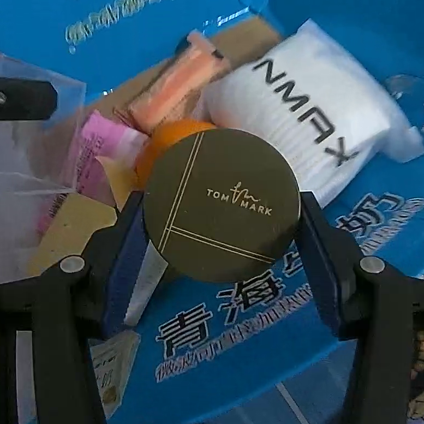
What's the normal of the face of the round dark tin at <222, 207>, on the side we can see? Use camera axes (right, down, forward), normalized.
x=-0.07, y=0.04, z=-1.00
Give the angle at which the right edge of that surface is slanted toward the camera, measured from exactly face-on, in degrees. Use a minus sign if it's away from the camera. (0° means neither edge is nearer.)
2
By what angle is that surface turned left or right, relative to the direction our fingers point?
3° left
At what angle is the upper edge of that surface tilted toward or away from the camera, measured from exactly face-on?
2° toward
